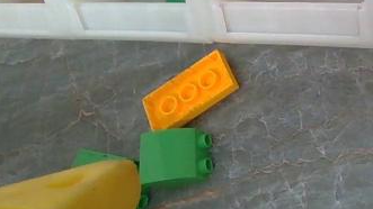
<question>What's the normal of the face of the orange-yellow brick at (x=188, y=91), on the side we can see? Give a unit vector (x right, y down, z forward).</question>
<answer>x=-0.54, y=-0.22, z=-0.81</answer>
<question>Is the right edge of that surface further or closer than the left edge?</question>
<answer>Closer.</answer>
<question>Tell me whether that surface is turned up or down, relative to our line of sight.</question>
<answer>Up.</answer>
